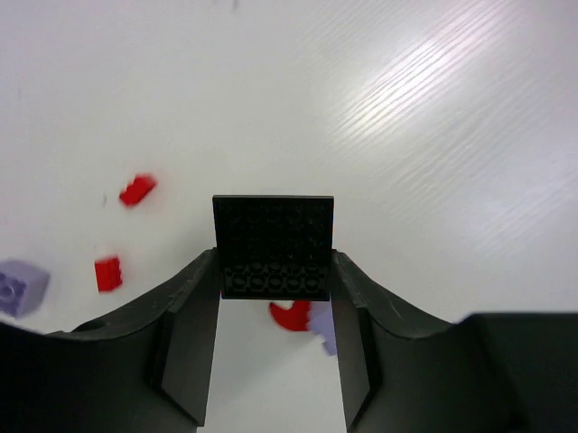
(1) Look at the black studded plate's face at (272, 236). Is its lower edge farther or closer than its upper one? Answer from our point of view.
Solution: farther
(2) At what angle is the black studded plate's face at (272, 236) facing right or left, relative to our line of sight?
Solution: 5 degrees left
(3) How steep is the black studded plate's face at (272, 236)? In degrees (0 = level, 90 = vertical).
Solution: 14 degrees
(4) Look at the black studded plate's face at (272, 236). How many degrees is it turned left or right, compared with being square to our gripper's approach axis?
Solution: 2 degrees left
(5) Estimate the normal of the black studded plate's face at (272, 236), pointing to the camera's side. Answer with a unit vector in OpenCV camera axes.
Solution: (-0.04, 0.38, -0.92)
